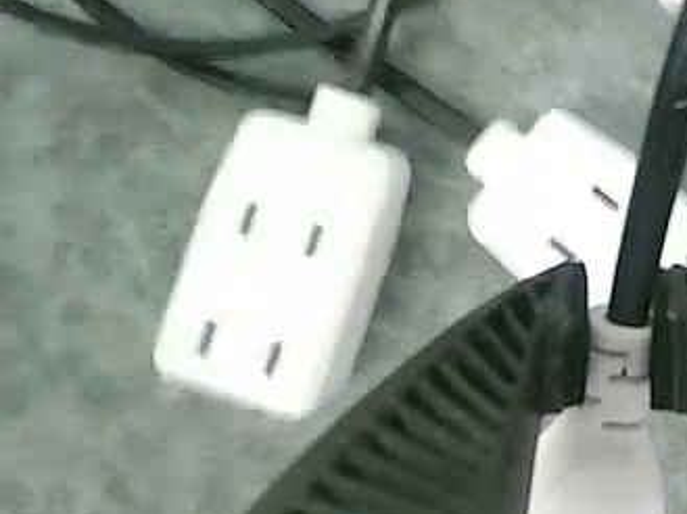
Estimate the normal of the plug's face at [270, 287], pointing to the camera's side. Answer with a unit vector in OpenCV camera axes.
(-0.35, 0.02, -0.94)
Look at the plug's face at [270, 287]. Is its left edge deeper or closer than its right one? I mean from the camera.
Deeper.
